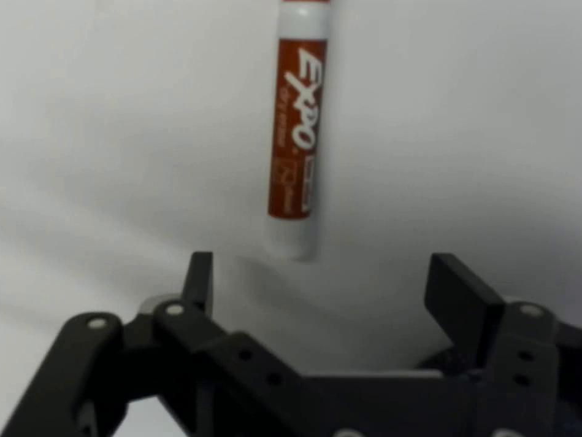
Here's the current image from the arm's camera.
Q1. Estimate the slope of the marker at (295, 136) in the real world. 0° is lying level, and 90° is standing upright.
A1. 4 degrees.

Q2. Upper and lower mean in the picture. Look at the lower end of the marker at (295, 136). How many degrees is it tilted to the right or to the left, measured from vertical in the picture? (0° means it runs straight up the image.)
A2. 3 degrees left.

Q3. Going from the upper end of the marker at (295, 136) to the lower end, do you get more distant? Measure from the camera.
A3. Yes.

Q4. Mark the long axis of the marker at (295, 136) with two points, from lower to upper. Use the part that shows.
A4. (288, 258) and (303, 0)

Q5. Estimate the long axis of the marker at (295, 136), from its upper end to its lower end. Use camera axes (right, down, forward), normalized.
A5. [-0.05, 0.93, 0.37]

